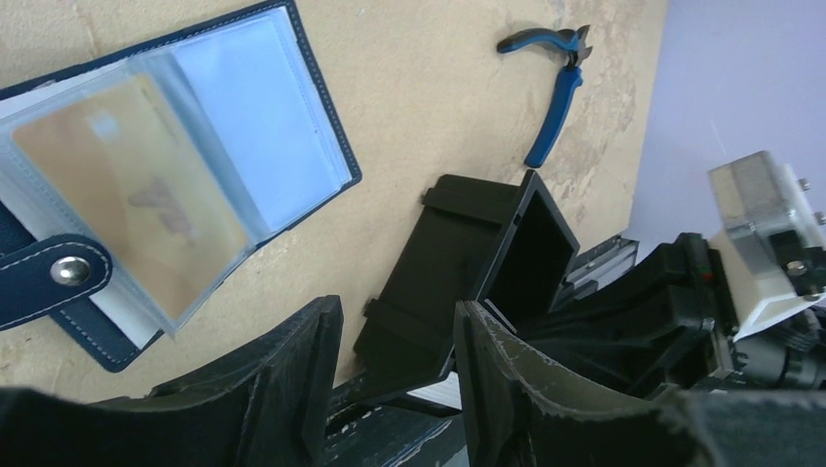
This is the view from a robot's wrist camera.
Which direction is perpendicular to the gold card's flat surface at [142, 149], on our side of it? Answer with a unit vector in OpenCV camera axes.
[0.81, 0.13, -0.57]
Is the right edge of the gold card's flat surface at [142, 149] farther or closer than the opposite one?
farther
